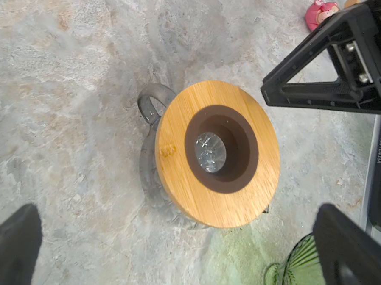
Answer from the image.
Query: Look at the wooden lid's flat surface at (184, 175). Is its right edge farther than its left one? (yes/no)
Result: Yes
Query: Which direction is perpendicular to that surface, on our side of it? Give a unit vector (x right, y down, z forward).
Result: x=0.31, y=-0.18, z=-0.93
